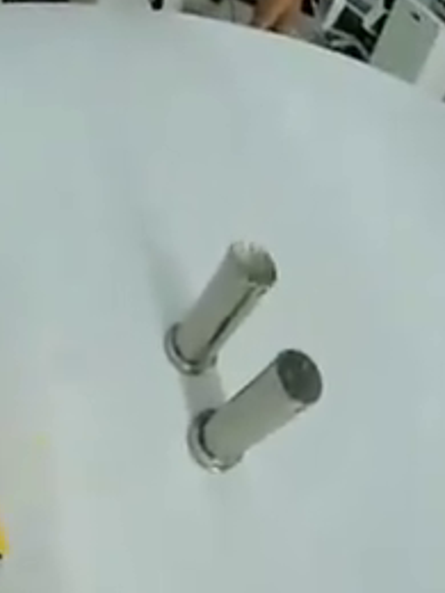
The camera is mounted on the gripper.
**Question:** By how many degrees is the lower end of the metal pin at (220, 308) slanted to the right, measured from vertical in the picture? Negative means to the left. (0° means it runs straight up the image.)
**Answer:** -36

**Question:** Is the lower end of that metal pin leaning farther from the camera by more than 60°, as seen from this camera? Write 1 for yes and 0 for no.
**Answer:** 0

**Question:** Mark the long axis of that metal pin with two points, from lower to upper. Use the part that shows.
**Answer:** (175, 367) and (262, 248)

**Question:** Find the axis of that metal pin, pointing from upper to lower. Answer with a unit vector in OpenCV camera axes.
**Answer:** [-0.44, 0.58, 0.69]

